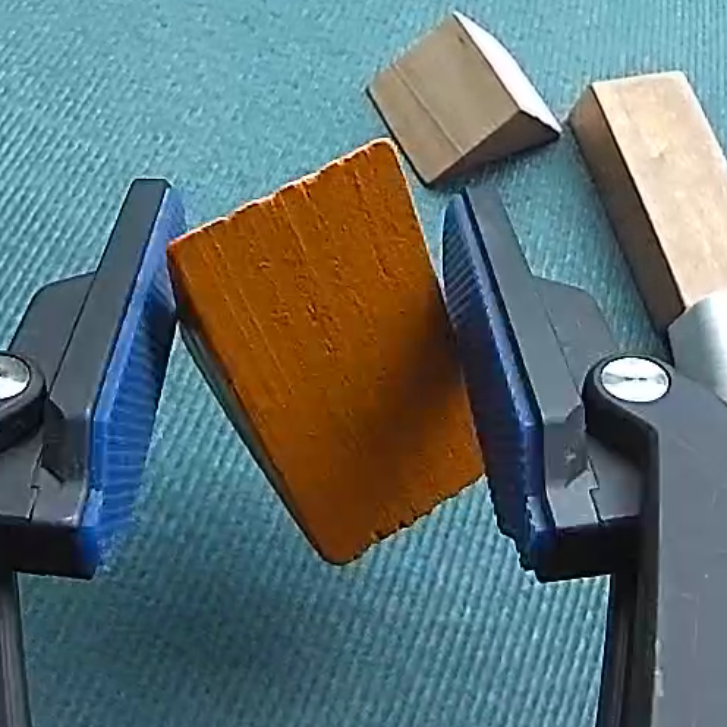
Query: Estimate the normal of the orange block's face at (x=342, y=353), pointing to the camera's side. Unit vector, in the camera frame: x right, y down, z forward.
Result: x=0.38, y=0.45, z=-0.81
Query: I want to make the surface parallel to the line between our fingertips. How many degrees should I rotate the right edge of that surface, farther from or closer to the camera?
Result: Turn it closer to the camera by 18°
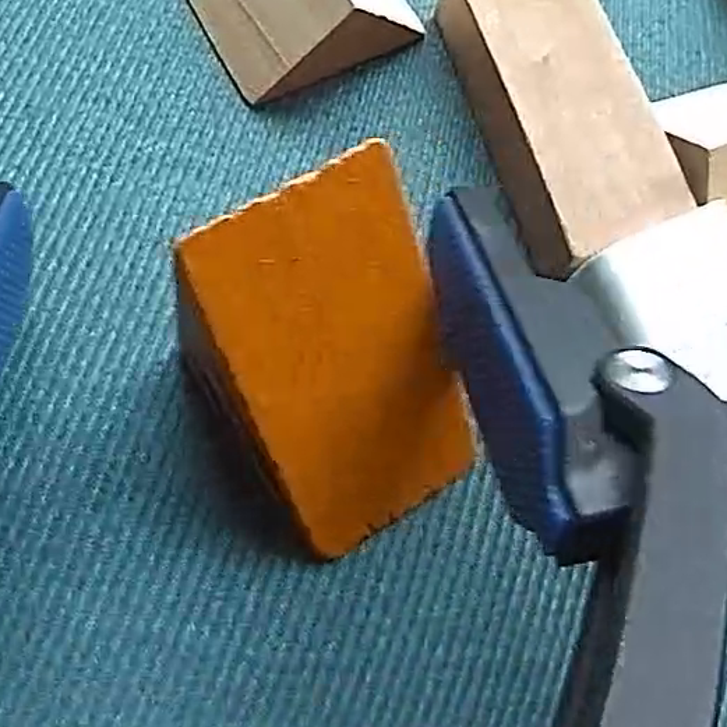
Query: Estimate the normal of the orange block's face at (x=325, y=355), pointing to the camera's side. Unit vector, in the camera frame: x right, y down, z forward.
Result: x=0.45, y=0.32, z=-0.84
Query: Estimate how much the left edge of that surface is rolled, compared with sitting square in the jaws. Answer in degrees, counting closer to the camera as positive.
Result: 16
